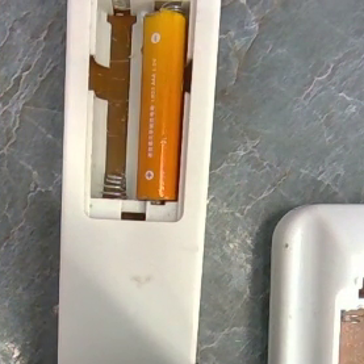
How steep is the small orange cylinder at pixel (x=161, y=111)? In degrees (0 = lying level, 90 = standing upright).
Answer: 1 deg
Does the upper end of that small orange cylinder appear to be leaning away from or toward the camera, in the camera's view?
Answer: away
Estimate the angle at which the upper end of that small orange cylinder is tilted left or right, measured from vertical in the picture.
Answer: 3 deg right
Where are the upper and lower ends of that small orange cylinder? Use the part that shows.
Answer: (x=167, y=9) and (x=157, y=201)
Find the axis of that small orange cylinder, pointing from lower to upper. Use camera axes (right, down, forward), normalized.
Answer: (0.05, -0.99, 0.12)
